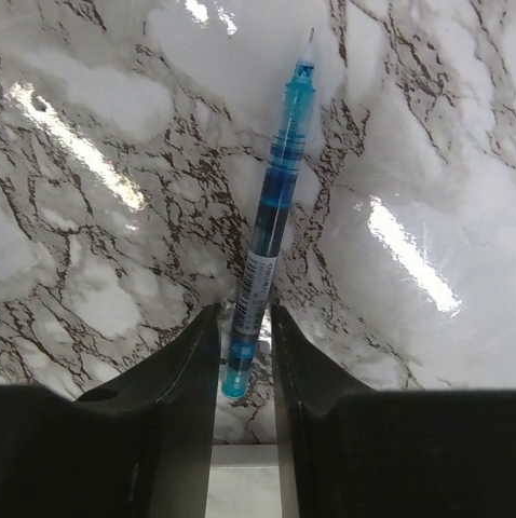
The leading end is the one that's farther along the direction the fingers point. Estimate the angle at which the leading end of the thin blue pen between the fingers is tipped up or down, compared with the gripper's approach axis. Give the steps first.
Ends: upper 314,33; lower 229,398
Axis, lower to upper (right, down, forward): [0.21, -0.90, -0.38]
Fingers: [0.01, -0.76, 0.65]
Result: Up by 63°

